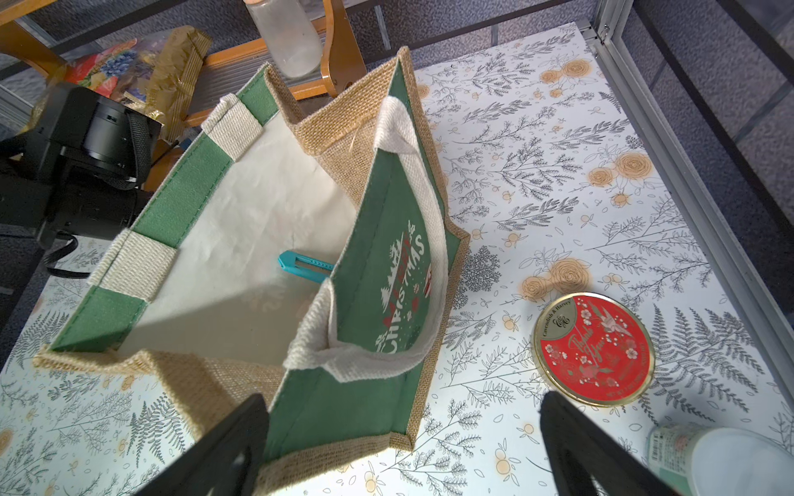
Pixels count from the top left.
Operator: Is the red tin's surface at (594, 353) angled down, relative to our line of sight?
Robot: No.
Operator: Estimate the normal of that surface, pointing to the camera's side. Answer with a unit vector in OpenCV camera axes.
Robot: (-0.23, -0.42, -0.88)
